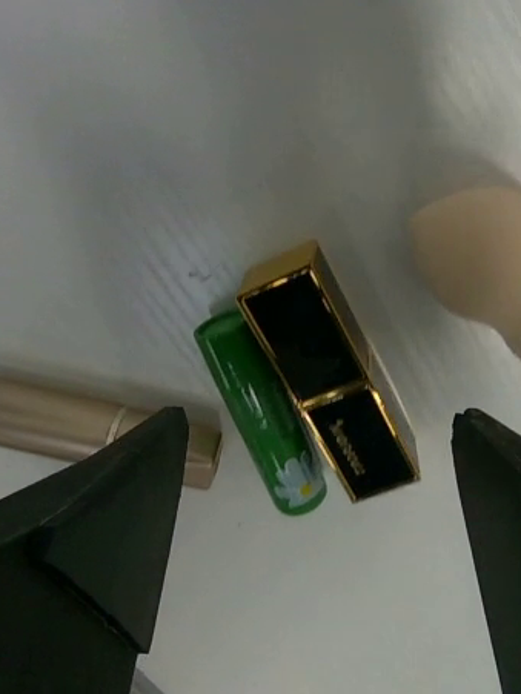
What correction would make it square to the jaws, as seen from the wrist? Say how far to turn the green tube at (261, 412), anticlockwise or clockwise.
Turn it clockwise by 24 deg.

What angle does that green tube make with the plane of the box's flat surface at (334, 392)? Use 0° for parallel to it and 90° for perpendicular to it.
0 deg.

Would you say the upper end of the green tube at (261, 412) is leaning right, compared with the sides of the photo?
No.

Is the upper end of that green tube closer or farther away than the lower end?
Closer.

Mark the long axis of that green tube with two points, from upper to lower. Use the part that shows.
(213, 317) and (311, 510)

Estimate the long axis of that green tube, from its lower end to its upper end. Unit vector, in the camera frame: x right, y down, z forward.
[-0.41, -0.85, -0.34]

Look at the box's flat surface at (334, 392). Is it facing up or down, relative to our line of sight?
Down.

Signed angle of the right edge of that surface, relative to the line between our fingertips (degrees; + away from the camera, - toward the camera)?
-3

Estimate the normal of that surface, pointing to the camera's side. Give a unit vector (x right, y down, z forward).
[-0.14, 0.42, -0.89]

